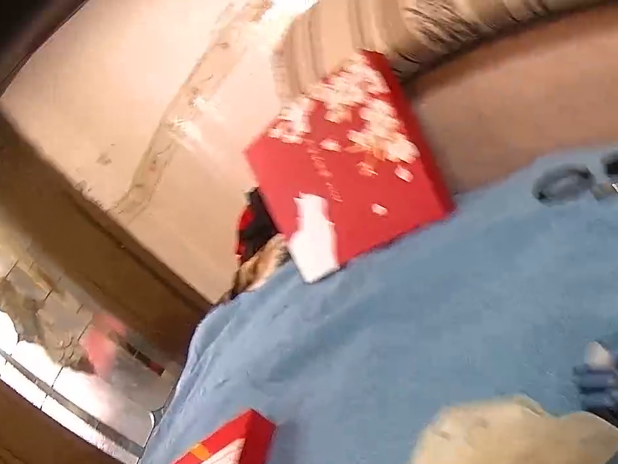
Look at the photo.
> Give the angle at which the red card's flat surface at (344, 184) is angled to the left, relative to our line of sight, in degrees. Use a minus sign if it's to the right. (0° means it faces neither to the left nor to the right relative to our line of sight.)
36
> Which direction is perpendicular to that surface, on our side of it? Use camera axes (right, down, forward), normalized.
x=-0.64, y=0.24, z=-0.73
